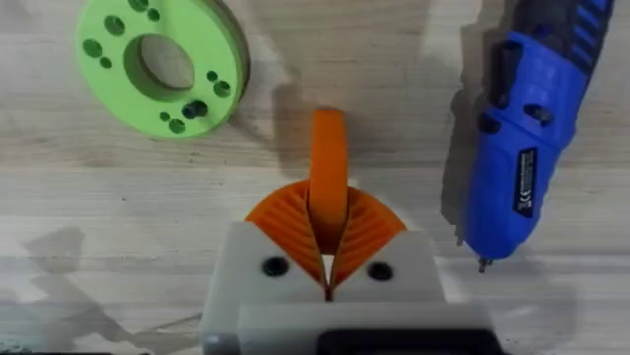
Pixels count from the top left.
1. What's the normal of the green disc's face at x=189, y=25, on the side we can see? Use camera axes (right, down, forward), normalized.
x=-0.01, y=0.57, z=-0.82
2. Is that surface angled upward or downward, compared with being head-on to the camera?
Downward.
